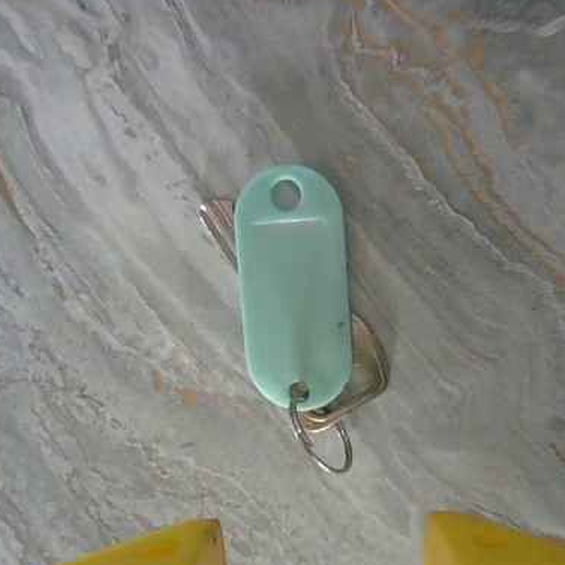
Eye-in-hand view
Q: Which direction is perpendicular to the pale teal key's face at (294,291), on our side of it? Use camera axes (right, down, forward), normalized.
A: [-0.28, 0.11, -0.95]
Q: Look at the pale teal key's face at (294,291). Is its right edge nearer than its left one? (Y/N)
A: Y
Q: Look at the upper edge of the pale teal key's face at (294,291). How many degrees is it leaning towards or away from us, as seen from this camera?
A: 7° towards.
